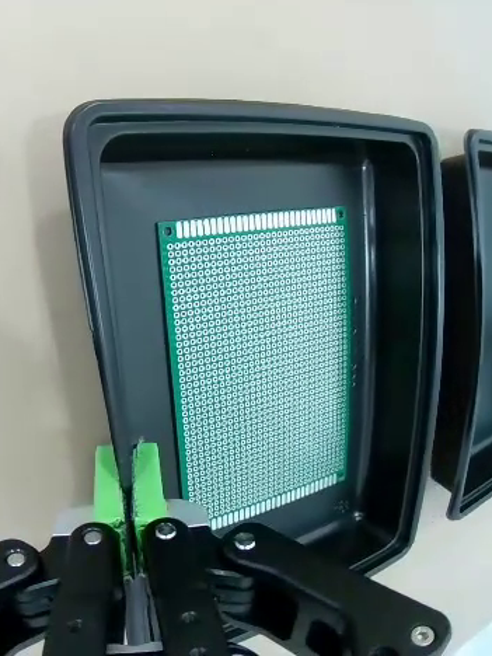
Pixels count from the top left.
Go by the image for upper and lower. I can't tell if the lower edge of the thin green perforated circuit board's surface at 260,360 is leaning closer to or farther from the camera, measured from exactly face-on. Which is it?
Farther.
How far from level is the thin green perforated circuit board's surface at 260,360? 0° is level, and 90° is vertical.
1 degree.
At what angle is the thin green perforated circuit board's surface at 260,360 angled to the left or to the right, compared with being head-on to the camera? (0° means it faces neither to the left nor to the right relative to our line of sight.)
34 degrees right.
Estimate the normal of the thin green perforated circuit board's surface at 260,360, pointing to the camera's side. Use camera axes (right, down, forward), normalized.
[0.52, 0.17, -0.84]
